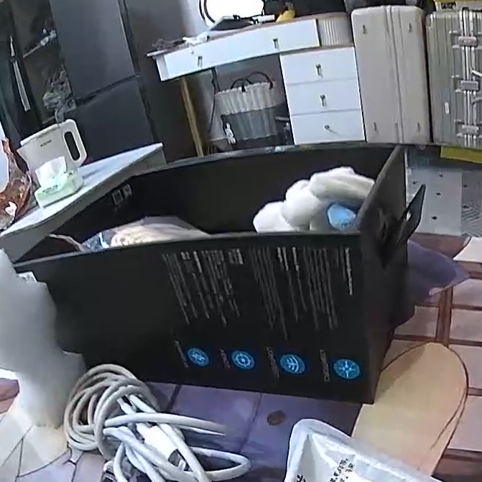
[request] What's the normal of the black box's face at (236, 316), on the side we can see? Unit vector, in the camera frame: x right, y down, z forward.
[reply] x=-0.39, y=0.44, z=-0.81
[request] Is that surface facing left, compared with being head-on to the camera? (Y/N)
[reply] Y
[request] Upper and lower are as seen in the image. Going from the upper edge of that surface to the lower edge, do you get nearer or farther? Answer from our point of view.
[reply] Farther.
